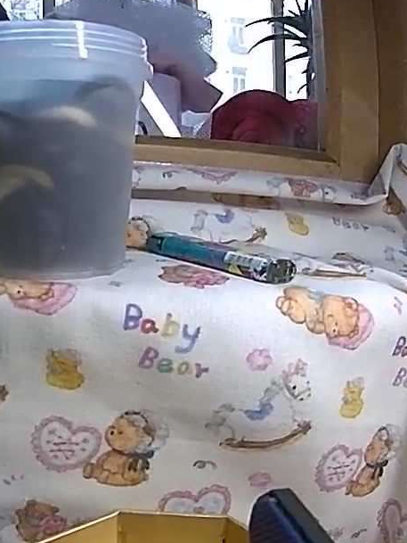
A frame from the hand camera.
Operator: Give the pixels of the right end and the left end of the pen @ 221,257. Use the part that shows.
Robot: 294,276 and 147,239
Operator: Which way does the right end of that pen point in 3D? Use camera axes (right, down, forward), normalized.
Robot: (0.75, 0.20, -0.63)
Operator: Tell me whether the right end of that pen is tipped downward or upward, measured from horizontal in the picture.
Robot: Down.
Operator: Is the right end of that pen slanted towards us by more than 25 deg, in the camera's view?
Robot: Yes.
